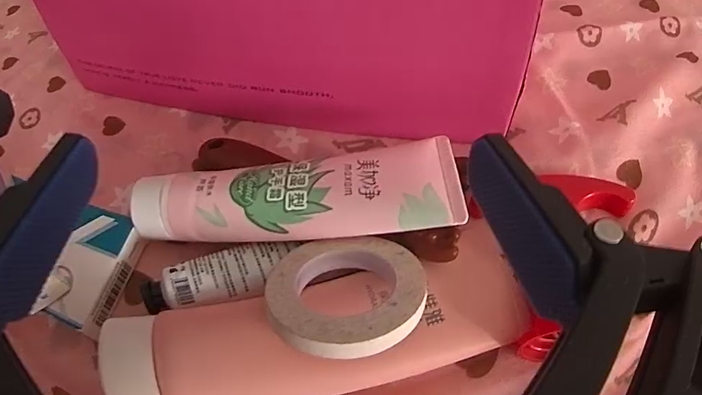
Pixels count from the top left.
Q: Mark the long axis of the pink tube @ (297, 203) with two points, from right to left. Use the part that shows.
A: (462, 176) and (131, 211)
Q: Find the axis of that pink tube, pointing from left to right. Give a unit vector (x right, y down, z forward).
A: (0.99, -0.13, -0.04)
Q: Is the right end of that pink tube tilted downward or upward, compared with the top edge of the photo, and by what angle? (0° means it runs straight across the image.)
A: 6° up.
